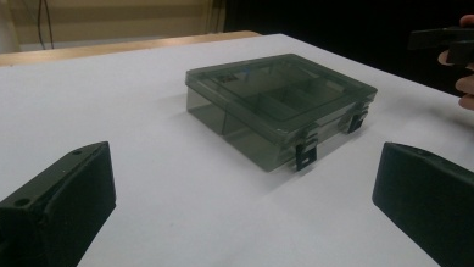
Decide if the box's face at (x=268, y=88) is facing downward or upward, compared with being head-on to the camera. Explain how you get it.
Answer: Normal (right, down, forward): [0.19, -0.84, -0.51]
Result: Up.
